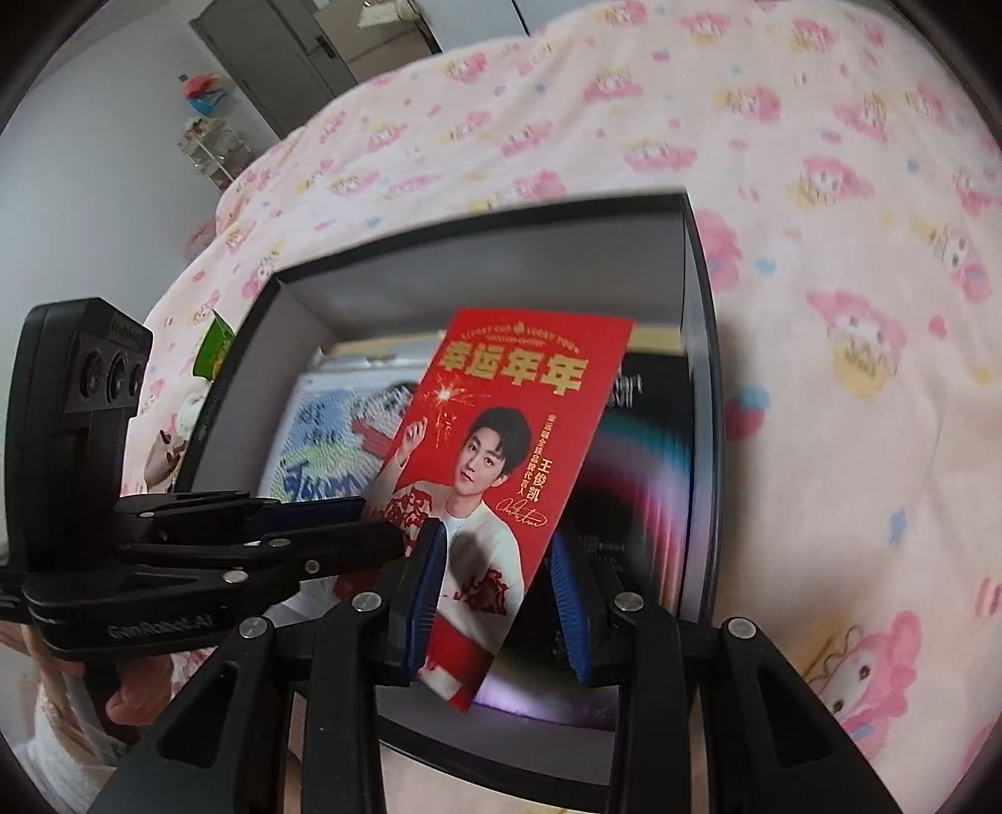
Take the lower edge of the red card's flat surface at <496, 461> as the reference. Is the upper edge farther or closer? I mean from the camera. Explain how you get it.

Normal (right, down, forward): x=-0.52, y=-0.34, z=-0.78
Result: Farther

